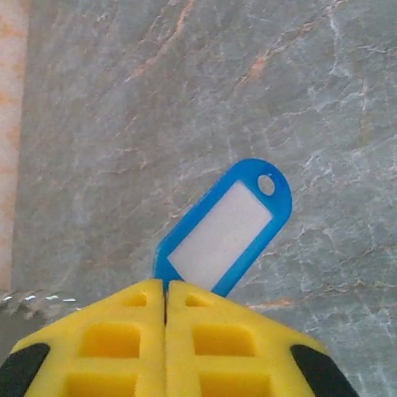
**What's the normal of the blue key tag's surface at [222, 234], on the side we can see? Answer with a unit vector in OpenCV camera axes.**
[-0.01, -0.22, -0.97]

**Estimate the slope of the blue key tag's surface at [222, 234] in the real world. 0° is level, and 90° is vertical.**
47°

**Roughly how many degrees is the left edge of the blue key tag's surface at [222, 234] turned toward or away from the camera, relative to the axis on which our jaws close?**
away from the camera by 4°

